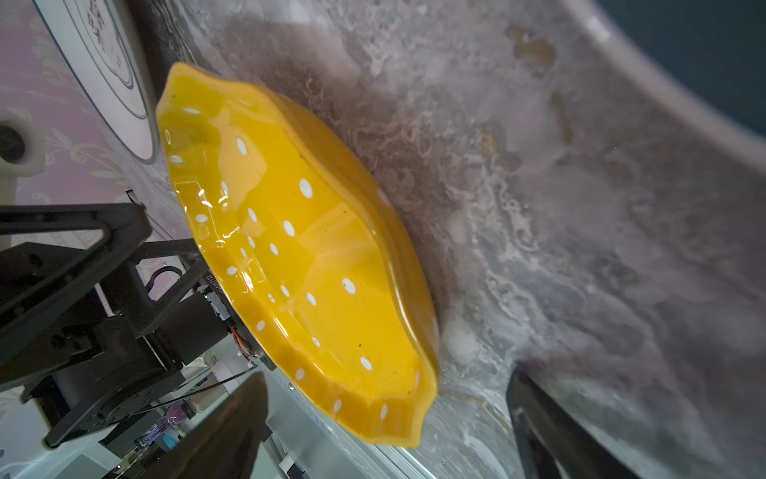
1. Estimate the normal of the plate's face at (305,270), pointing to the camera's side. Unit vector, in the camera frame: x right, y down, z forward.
x=-0.59, y=0.47, z=-0.66
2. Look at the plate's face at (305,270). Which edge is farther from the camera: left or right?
Left
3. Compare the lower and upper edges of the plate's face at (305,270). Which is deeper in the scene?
Lower
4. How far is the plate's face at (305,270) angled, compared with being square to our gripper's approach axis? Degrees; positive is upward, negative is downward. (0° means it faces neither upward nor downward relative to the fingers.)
-7
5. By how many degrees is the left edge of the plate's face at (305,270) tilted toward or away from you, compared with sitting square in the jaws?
Away by 36 degrees
